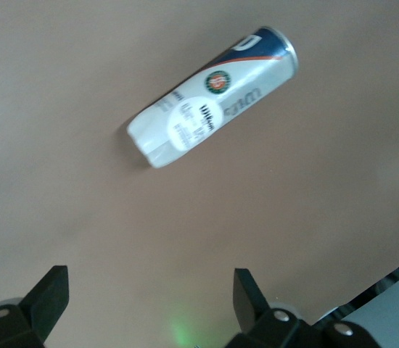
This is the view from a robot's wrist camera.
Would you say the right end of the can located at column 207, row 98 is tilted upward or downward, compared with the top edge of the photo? upward
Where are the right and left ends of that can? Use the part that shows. column 287, row 38 and column 140, row 150
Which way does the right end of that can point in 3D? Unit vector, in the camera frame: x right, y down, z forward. x=0.80, y=-0.60, z=0.06
